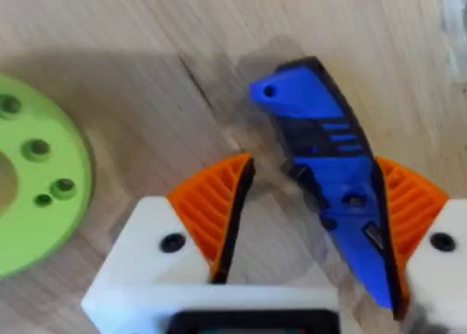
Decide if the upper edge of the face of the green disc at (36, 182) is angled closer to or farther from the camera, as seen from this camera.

closer

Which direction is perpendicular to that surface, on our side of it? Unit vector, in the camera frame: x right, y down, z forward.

x=0.30, y=0.24, z=-0.92

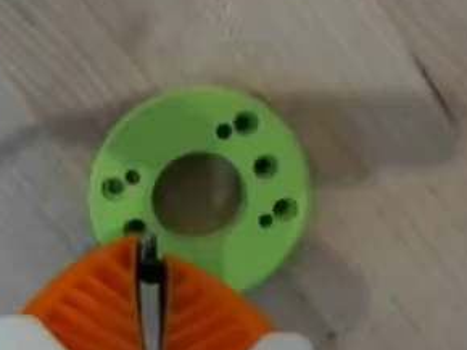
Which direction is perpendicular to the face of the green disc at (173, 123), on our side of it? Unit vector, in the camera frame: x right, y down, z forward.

x=0.12, y=0.08, z=-0.99

